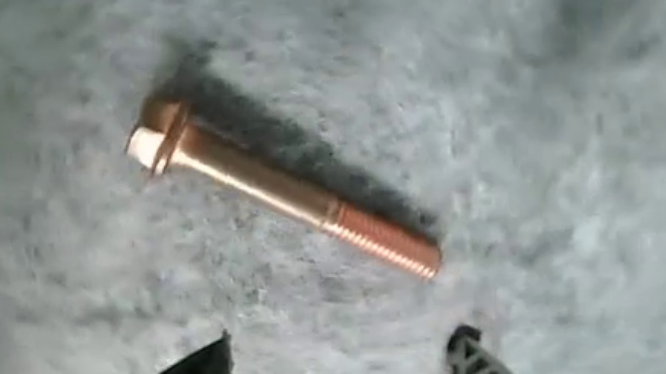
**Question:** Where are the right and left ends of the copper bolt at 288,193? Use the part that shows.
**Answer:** 439,265 and 136,121

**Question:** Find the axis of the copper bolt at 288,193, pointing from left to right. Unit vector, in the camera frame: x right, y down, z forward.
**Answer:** (0.87, 0.43, 0.26)

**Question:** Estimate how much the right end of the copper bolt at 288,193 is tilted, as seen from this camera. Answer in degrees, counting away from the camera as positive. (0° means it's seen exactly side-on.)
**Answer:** 13

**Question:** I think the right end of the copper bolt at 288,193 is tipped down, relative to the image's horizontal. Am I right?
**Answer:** yes

